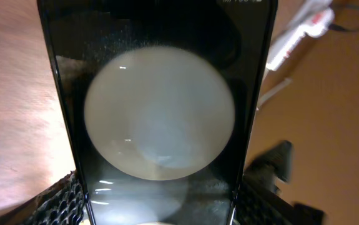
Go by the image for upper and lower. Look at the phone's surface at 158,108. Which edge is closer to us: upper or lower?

Upper.

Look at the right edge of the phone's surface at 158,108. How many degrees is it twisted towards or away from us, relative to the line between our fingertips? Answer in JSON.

{"direction": "away", "degrees": 4}

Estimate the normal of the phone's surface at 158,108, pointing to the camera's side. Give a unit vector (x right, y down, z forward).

(0.13, 0.39, -0.91)

